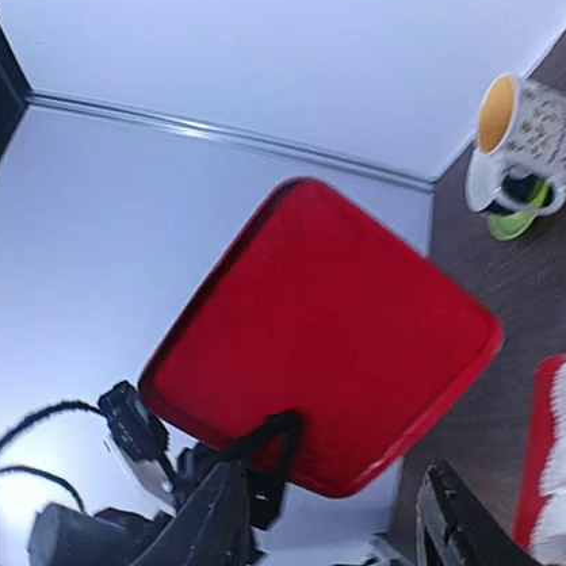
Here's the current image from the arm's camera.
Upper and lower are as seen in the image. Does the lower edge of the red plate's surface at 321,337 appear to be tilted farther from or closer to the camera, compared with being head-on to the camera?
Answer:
farther
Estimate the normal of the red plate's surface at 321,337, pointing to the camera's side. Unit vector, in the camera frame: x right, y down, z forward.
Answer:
(-0.06, 0.22, -0.97)
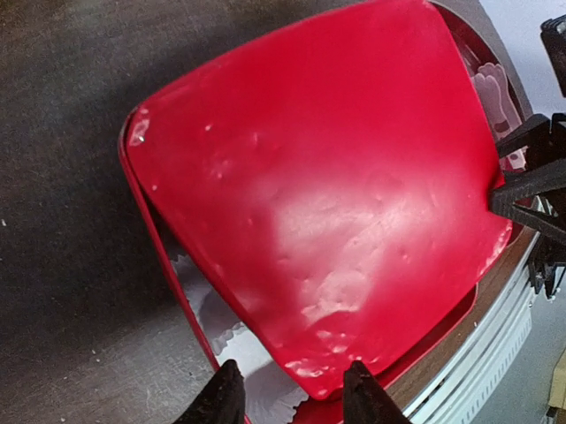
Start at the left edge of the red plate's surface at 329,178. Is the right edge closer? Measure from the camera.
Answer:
nope
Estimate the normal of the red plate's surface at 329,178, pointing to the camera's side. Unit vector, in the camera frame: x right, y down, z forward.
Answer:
(0.27, 0.13, -0.95)
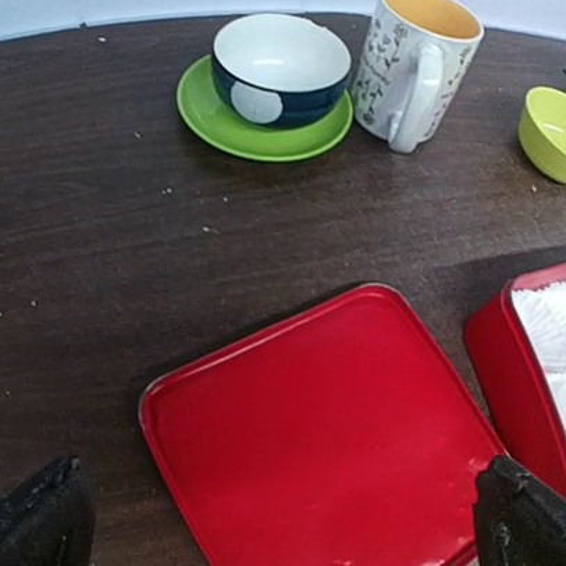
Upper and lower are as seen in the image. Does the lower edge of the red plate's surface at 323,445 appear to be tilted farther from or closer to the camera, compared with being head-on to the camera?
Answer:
closer
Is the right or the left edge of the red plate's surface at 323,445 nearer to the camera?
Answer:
left
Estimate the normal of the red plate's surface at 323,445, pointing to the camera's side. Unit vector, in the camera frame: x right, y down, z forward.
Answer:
(0.14, -0.46, -0.87)
